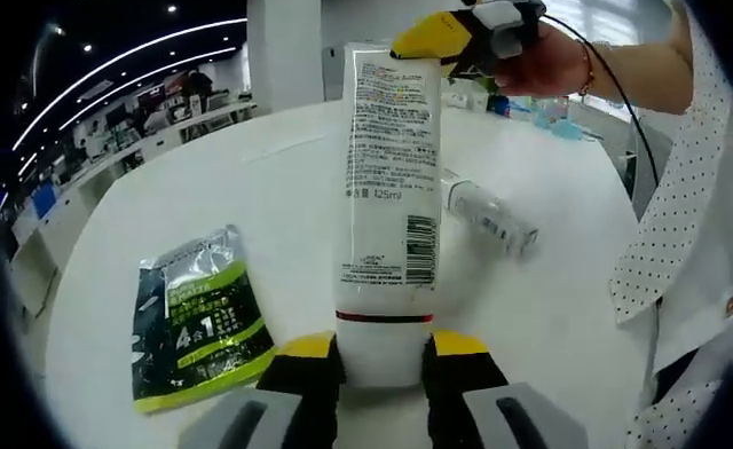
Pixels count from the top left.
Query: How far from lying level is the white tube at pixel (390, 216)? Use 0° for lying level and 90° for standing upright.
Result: 45 degrees
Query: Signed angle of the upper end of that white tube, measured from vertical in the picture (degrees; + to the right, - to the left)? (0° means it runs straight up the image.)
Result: 3
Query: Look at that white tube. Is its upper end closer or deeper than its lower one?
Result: deeper
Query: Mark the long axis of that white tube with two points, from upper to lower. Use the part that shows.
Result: (396, 44) and (378, 387)
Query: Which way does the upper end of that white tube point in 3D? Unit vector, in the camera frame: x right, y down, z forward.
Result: [0.07, -0.98, 0.16]
